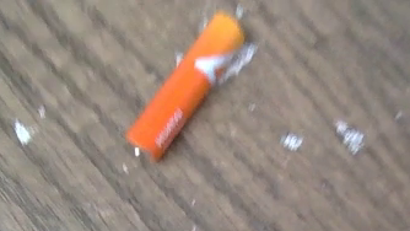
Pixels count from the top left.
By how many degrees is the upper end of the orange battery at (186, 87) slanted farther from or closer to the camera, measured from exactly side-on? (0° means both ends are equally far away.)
17 deg farther from the camera
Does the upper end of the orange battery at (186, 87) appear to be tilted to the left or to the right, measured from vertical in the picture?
To the right
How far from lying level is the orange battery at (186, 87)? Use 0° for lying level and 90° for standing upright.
1 deg
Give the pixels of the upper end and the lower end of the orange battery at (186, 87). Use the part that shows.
(234, 18) and (142, 151)
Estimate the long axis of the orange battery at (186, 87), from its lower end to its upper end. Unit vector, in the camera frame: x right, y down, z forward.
[0.57, -0.78, 0.27]
